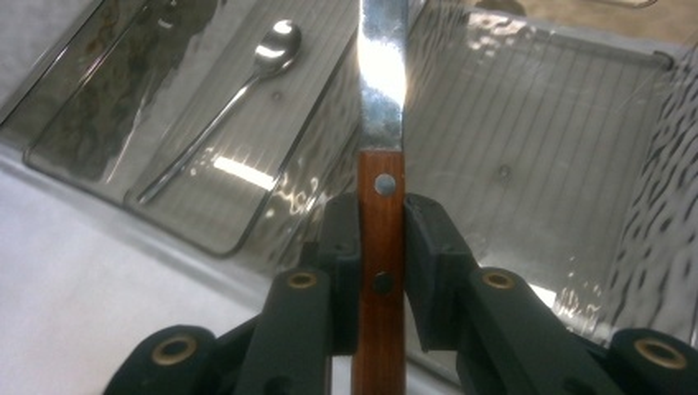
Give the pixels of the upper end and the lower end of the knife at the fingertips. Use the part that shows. (381, 0) and (382, 394)
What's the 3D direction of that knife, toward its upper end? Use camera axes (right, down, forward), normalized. x=0.01, y=-1.00, z=0.10
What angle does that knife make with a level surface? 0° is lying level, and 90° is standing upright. 15°
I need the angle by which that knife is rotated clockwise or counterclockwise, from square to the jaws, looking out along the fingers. 0°
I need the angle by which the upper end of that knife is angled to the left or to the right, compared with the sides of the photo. 0°
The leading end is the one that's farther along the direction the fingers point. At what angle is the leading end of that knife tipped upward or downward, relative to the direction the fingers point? 67° upward
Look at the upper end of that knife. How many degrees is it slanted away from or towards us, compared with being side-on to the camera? 7° away from us
